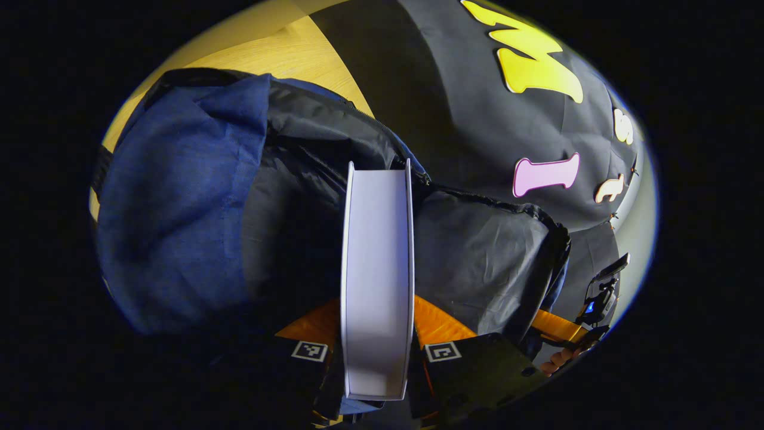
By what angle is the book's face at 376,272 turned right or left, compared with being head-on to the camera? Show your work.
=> Normal (right, down, forward): (-0.02, -0.33, -0.94)
Result: left by 3°
